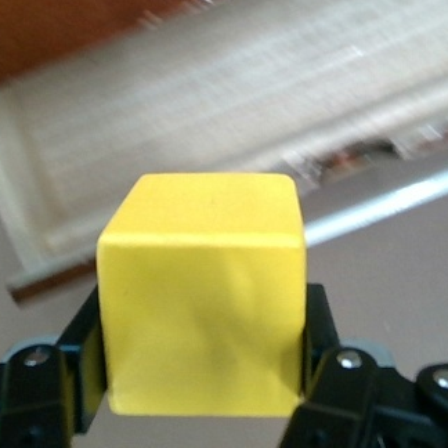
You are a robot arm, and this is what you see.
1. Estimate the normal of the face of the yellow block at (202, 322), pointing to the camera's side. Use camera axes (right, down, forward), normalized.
(-0.06, 0.37, -0.93)
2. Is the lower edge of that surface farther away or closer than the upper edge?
Farther away.
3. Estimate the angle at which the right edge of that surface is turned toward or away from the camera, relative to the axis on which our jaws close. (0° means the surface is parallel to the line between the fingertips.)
Toward by 1°.
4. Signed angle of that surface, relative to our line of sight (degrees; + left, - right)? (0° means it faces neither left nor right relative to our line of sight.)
6
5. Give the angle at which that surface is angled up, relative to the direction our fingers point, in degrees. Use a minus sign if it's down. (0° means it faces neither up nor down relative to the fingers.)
-4
